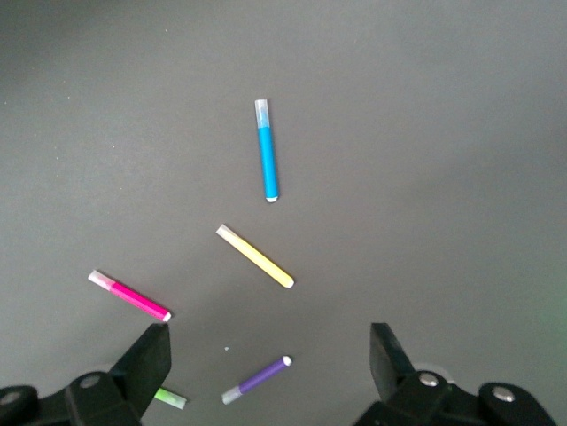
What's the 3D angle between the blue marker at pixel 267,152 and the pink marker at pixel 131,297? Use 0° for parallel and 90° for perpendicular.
54°
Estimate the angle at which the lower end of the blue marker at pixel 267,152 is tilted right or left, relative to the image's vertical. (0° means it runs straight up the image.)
7° right
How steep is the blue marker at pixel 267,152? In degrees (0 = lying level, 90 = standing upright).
1°
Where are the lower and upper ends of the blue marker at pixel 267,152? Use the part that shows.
272,202 and 260,99
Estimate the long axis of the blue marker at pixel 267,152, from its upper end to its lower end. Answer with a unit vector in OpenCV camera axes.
(0.11, 0.97, 0.23)
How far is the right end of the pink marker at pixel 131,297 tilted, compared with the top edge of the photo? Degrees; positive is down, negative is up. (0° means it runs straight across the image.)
29
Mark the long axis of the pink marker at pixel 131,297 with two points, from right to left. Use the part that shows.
170,318 and 90,274
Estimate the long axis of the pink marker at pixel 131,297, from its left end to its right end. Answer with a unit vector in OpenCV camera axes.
(0.87, 0.50, 0.04)
